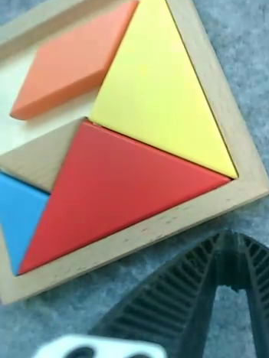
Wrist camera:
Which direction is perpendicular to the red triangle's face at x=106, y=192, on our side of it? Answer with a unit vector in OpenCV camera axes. (-0.45, -0.10, -0.89)
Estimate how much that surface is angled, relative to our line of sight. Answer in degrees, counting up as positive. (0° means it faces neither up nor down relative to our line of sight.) 4
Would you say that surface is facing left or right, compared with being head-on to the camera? left
